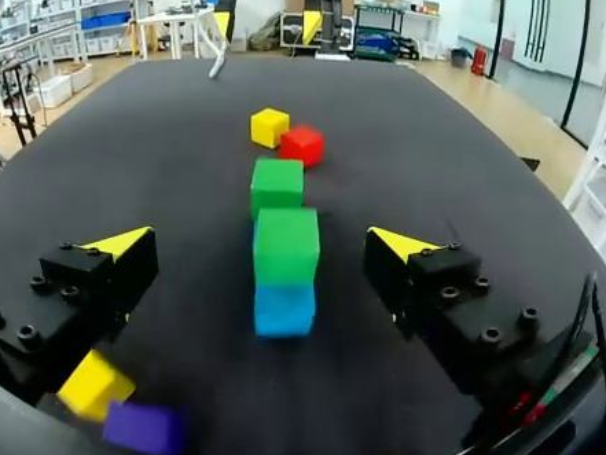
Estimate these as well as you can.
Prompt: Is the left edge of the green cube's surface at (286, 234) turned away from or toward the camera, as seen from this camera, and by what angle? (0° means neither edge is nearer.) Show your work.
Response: Normal (right, down, forward): (0.05, -0.72, -0.69)
Result: 2° toward.

